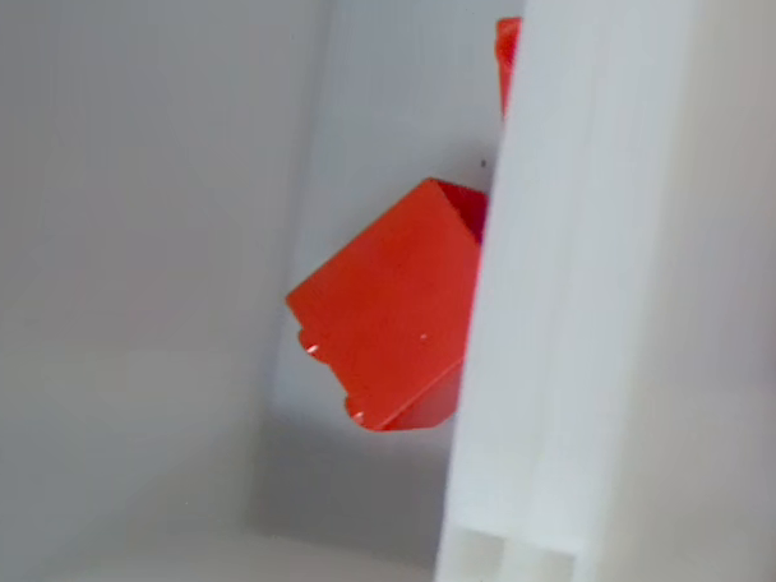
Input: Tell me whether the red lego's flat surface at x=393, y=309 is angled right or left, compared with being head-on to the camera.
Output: Left
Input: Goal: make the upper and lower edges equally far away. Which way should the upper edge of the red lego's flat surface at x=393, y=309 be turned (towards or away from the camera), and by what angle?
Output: Turn it 3 deg towards the camera
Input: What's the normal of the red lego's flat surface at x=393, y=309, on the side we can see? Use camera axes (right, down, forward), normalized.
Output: [-0.66, -0.05, -0.75]
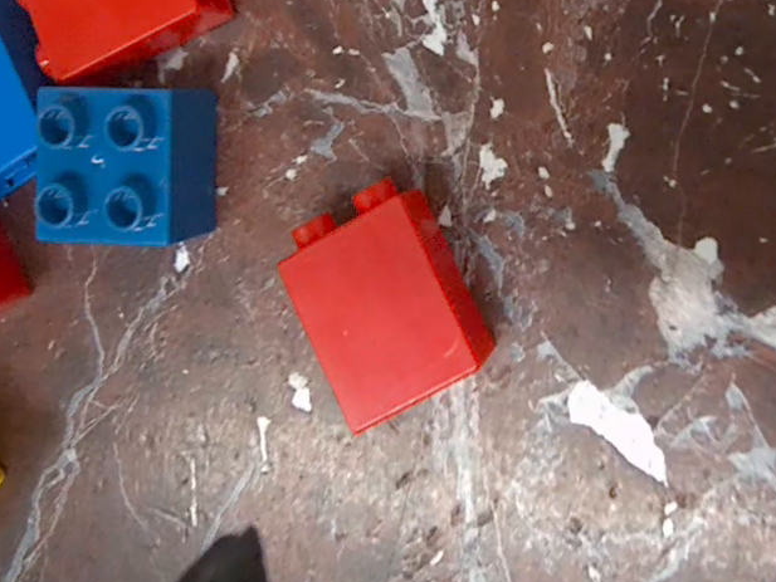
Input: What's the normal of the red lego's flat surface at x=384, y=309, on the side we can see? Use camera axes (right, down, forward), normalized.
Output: [-0.33, 0.20, -0.92]
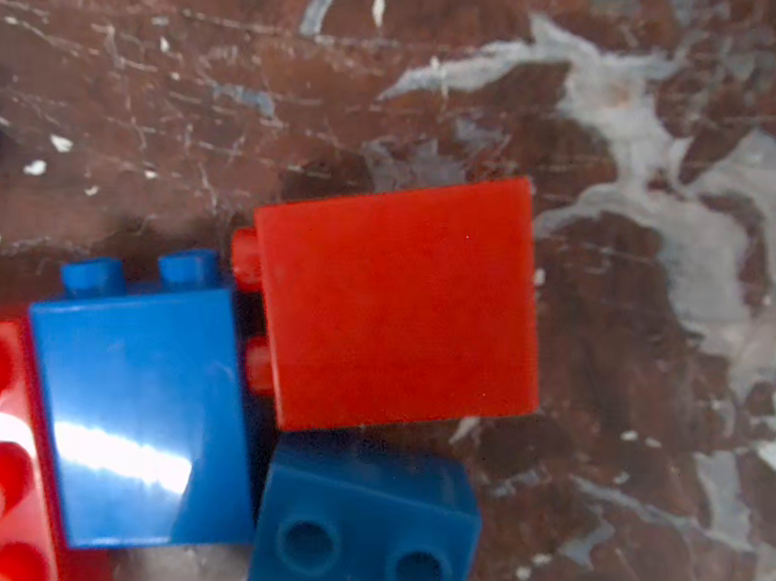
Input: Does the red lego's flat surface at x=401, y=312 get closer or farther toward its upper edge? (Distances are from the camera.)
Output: Closer
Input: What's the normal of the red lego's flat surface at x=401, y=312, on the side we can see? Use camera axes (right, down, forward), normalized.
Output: [0.02, 0.18, -0.98]
